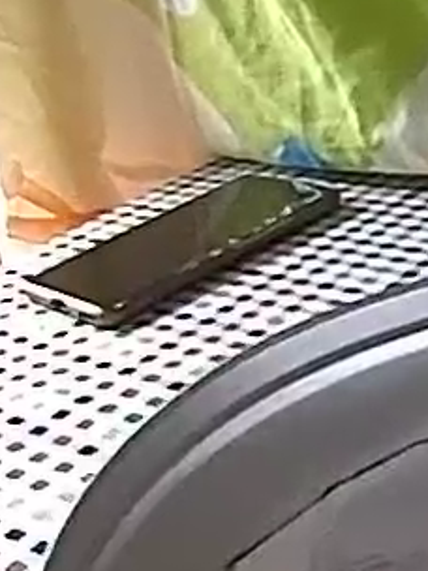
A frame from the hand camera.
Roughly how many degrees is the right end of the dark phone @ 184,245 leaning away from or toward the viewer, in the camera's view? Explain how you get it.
Ends: right 333,175; left 39,317
Axis, left to right (right, down, forward): x=0.76, y=-0.38, z=0.53
Result: away from the viewer by 32 degrees
